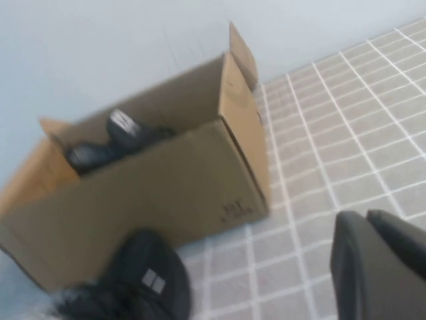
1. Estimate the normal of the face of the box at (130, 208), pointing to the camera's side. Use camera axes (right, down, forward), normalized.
(-0.04, 0.55, -0.84)
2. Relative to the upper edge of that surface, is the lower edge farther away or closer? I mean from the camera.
Farther away.
